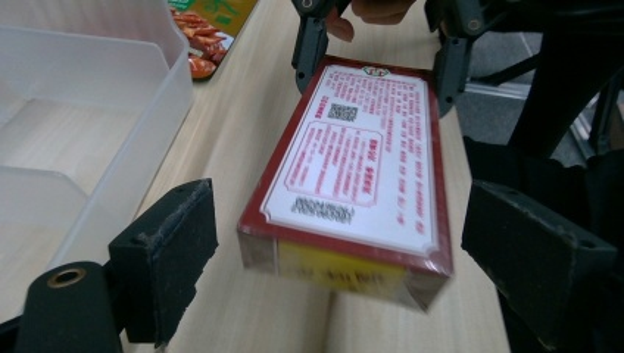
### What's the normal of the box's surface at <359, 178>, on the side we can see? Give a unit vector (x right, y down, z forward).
x=0.04, y=-0.70, z=-0.71

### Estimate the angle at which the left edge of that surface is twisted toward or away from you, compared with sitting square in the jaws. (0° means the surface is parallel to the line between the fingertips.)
Toward by 2°

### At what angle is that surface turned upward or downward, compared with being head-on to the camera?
Up by 45°

